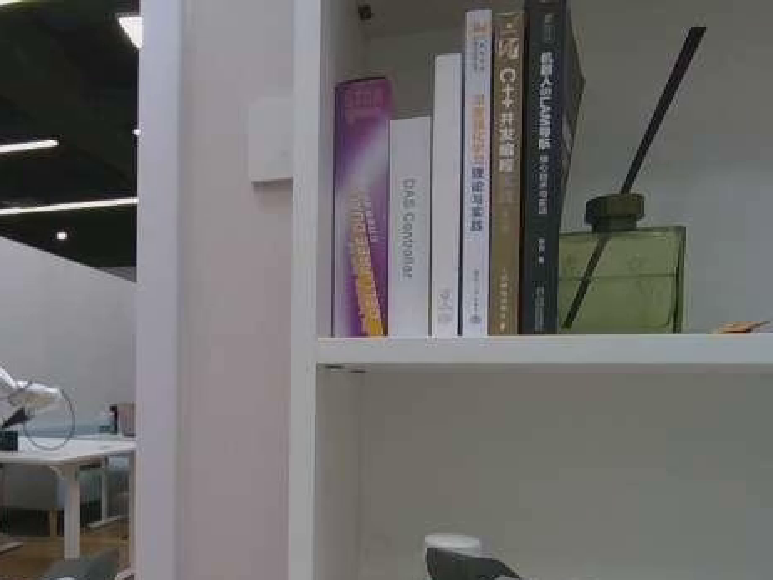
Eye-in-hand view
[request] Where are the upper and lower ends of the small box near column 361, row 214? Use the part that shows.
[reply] column 364, row 79 and column 359, row 336
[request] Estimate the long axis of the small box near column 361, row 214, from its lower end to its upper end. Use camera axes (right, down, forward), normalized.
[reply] x=0.00, y=-0.99, z=0.14
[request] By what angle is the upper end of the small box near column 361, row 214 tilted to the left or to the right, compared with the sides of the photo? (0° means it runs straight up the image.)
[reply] To the right by 1 deg
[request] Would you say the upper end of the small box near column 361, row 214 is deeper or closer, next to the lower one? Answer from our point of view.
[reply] Deeper
